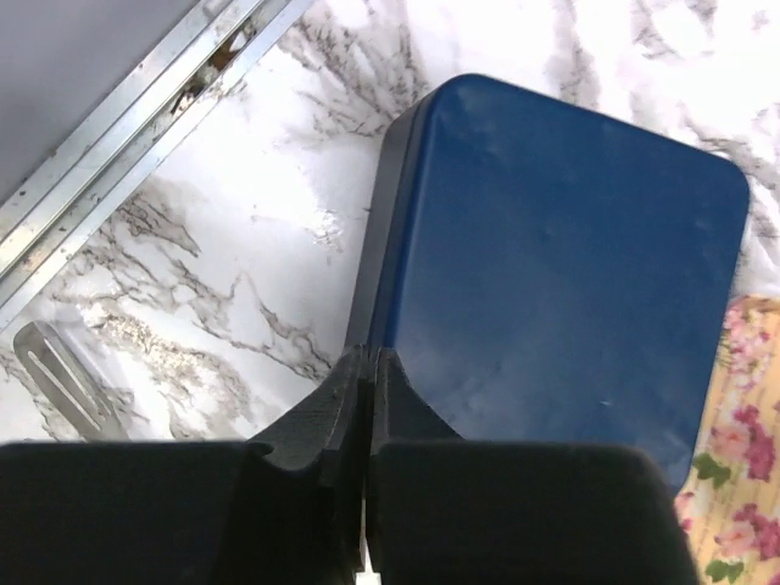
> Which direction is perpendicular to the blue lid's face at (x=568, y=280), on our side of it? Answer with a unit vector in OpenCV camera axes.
x=0.28, y=0.13, z=-0.95
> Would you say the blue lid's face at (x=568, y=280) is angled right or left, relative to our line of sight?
right
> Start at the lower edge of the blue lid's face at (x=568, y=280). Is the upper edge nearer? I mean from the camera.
yes
